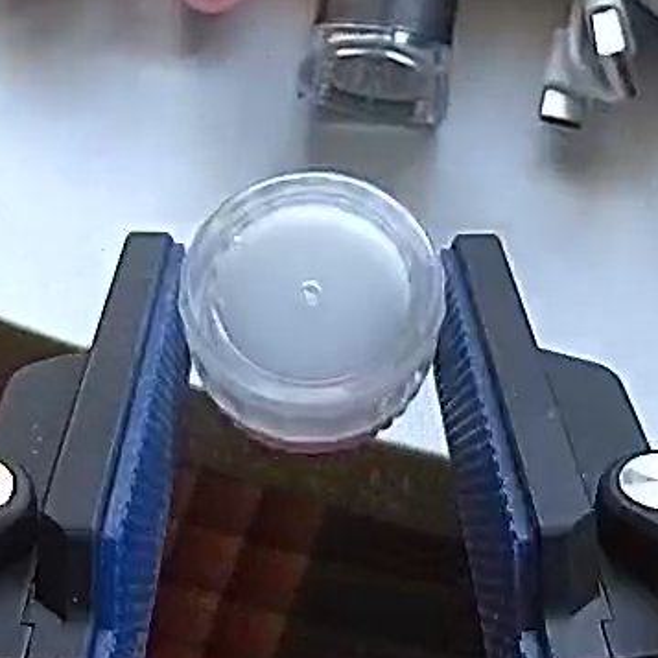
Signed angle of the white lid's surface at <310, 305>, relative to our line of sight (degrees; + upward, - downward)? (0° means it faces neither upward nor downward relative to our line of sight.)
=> 18
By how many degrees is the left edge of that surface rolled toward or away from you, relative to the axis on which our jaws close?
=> 4° away
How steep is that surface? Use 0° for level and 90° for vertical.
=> 10°
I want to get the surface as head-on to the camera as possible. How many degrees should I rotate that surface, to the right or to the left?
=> Turn it 4° right
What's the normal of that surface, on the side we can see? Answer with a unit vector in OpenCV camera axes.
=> x=-0.05, y=-0.29, z=-0.95
